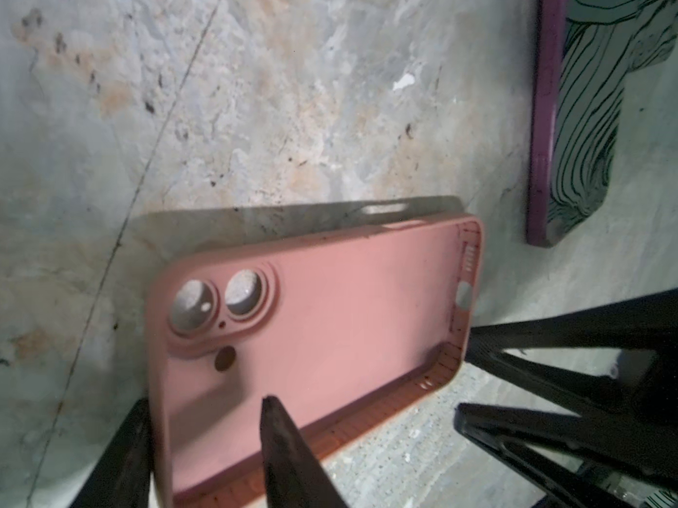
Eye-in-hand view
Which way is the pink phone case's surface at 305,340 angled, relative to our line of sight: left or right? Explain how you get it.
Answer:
Normal (right, down, forward): [0.74, 0.23, -0.63]
Result: right
